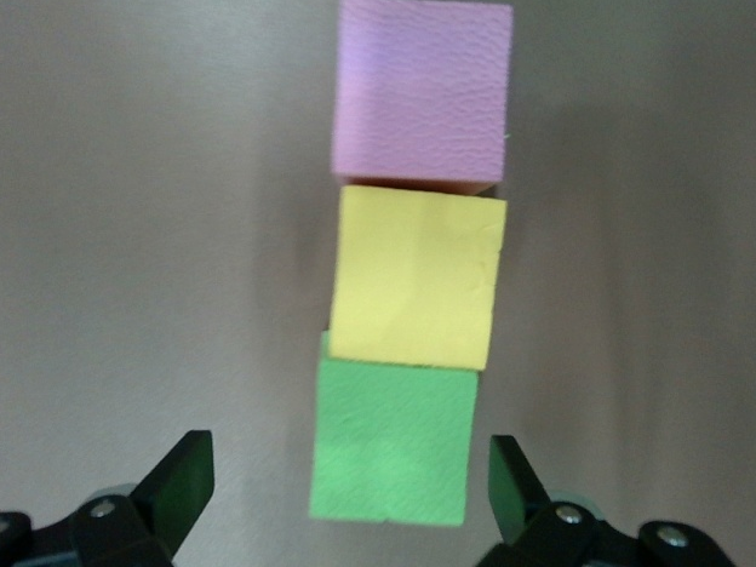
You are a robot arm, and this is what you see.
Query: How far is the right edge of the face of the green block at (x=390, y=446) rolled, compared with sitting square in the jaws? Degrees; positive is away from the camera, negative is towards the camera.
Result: 4
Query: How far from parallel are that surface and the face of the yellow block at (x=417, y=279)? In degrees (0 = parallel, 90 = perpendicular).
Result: 1°.
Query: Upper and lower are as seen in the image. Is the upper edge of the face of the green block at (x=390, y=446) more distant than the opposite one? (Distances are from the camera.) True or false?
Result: False.
